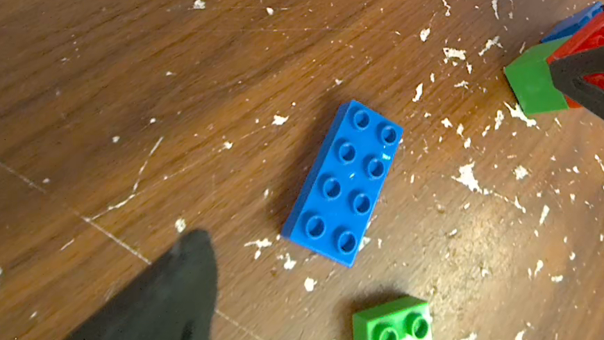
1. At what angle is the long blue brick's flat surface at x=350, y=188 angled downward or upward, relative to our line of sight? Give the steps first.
Normal (right, down, forward): [0.26, -0.03, -0.97]
Result: 0°
